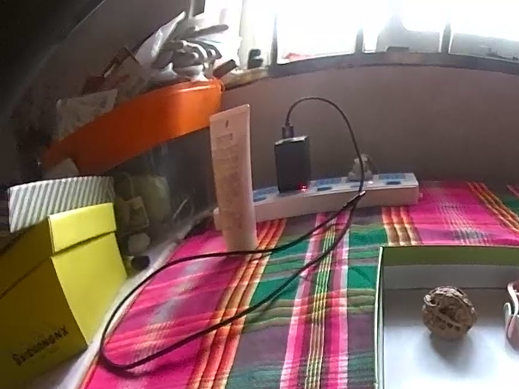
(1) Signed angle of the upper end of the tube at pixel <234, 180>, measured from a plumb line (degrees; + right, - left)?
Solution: 5
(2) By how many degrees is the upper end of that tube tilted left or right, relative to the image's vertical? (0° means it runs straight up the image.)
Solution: left by 3°
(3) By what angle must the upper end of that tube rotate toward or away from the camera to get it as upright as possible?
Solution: turn it toward the camera by 4°
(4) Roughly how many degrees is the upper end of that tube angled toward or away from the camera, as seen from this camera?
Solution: toward by 6°
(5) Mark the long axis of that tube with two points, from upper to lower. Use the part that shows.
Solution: <234, 106> and <241, 254>
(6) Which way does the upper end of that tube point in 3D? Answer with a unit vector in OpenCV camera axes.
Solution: [-0.12, -0.98, -0.15]
